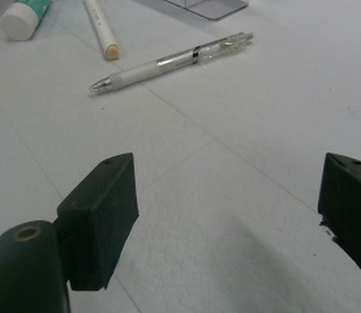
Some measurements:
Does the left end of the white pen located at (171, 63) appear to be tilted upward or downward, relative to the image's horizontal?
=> Downward
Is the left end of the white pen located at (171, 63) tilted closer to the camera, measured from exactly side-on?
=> Yes
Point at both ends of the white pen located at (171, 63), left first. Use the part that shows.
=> (90, 90) and (252, 37)
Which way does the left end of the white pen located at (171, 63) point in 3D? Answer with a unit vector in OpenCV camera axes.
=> (-0.89, 0.39, -0.24)
